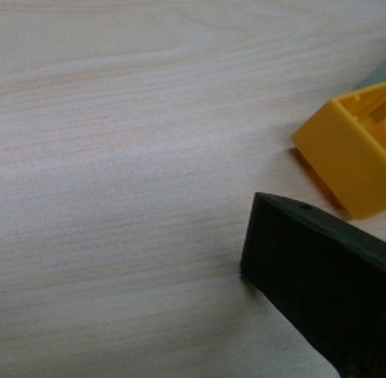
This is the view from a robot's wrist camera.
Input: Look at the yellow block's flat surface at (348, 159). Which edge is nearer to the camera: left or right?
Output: the right edge
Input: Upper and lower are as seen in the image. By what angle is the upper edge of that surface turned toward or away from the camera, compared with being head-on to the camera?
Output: 16 deg toward the camera
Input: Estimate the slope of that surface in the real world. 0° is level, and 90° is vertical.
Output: 86 deg
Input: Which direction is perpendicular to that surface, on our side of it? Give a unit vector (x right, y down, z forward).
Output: (-0.80, 0.26, -0.54)
